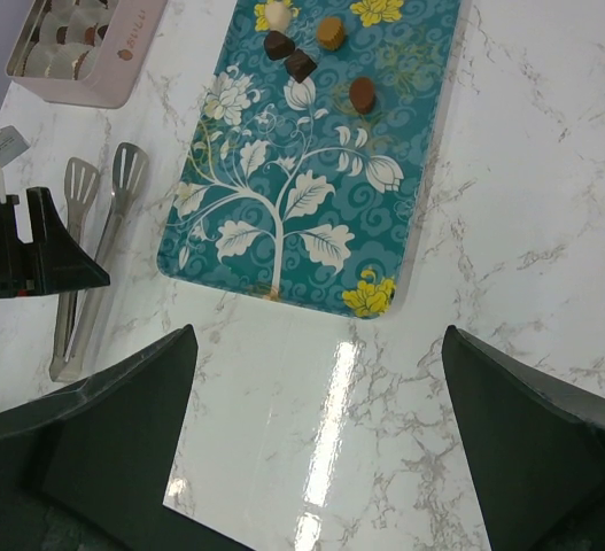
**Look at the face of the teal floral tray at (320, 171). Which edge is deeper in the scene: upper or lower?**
Upper

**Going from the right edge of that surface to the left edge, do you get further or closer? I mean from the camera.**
Further

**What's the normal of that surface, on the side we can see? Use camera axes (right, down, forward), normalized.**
[-0.41, -0.23, -0.88]

